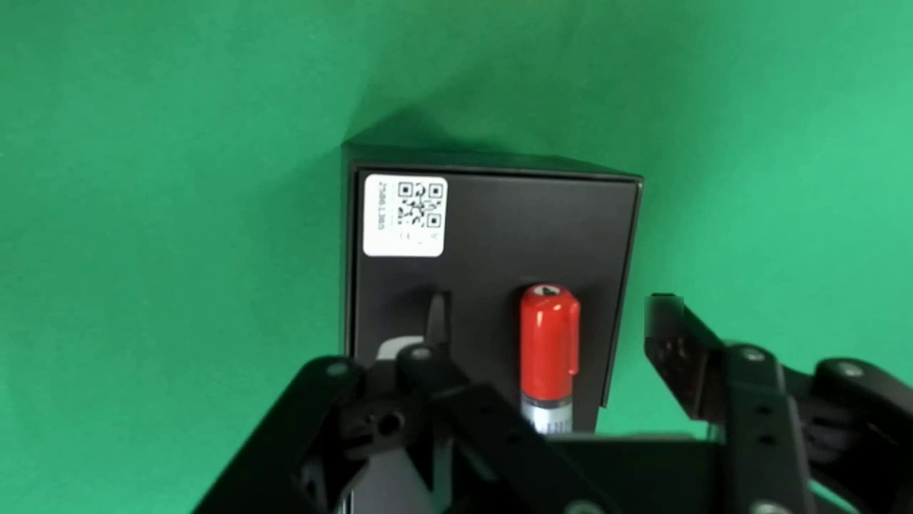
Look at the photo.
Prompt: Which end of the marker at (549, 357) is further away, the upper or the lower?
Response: Lower

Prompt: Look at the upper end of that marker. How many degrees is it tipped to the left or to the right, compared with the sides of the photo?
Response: 4 deg right

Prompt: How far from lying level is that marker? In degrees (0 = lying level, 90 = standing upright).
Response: 3 deg

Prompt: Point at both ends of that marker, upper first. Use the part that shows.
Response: (555, 284) and (544, 433)

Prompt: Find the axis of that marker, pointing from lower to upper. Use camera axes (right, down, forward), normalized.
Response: (0.03, -0.97, -0.22)

